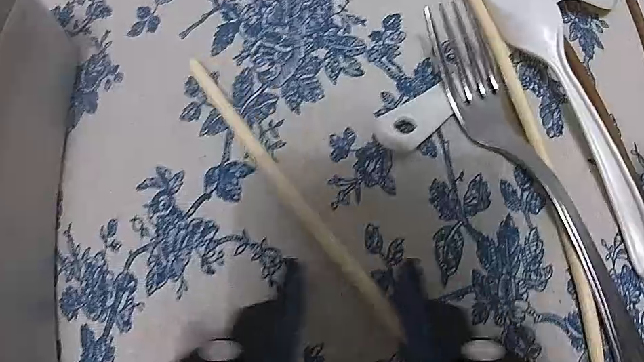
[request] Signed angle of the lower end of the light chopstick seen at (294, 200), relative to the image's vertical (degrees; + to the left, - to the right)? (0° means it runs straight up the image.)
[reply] -38
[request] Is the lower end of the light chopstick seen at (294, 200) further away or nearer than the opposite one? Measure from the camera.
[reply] nearer
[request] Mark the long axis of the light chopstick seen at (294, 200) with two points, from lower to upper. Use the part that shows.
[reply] (406, 335) and (189, 60)
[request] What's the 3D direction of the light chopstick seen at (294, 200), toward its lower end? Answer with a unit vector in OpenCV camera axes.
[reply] [0.61, 0.73, -0.30]
